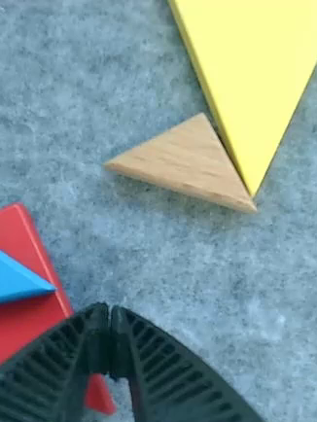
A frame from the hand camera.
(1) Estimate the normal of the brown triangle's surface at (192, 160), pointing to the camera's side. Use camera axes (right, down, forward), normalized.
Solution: [0.02, -0.17, -0.99]
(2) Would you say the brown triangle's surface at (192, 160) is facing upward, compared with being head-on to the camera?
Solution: yes
